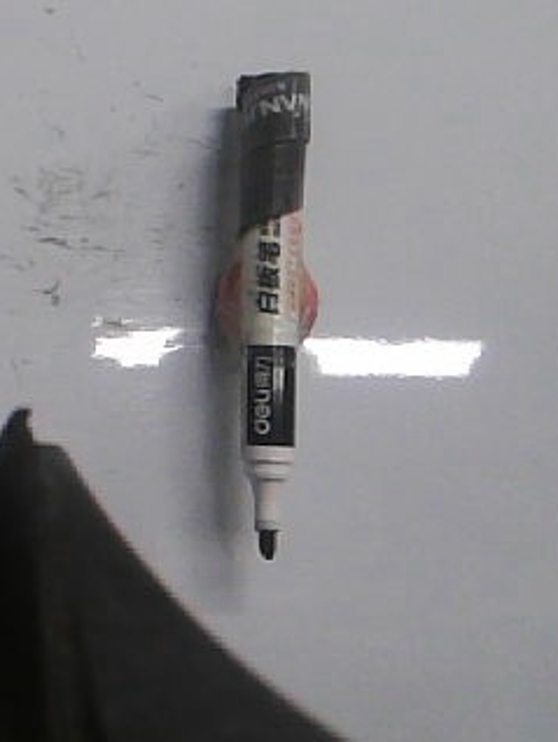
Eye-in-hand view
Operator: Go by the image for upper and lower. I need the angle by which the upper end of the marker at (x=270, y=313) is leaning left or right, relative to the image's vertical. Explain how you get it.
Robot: Ends: upper (x=273, y=73); lower (x=268, y=558)
Result: right by 1 degree
